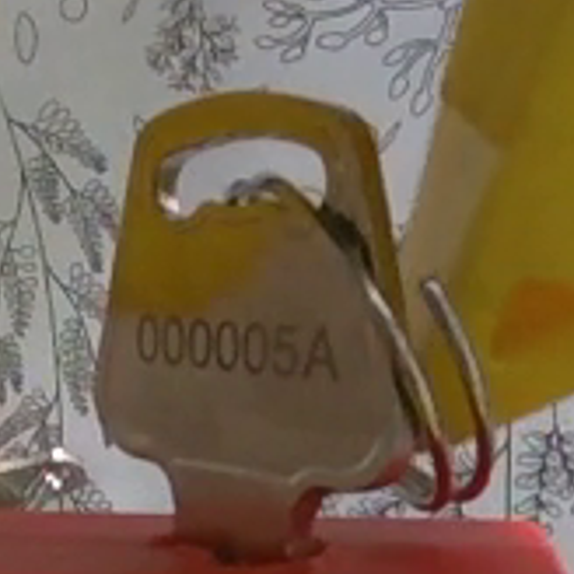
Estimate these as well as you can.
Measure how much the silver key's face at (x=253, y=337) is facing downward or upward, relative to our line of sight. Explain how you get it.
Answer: Normal (right, down, forward): x=-0.35, y=0.02, z=-0.94
Result: 3° down
